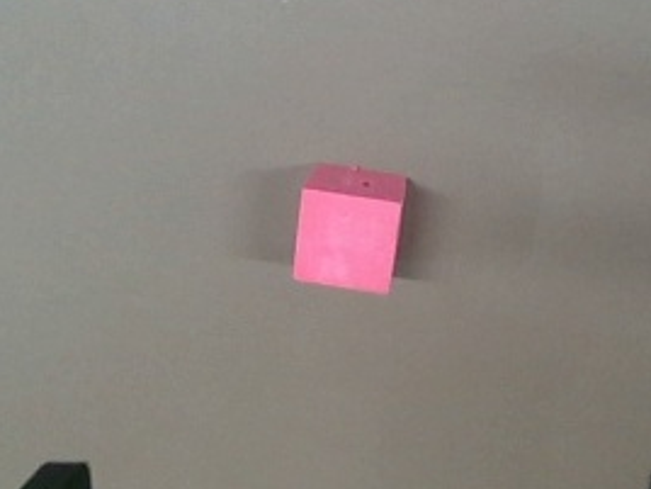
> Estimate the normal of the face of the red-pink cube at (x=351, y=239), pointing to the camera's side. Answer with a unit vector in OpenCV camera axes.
[-0.13, 0.31, -0.94]
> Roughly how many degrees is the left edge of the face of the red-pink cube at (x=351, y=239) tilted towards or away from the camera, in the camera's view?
6 degrees away from the camera
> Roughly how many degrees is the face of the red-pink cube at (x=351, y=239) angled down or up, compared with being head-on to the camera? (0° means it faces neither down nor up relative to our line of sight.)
18 degrees down
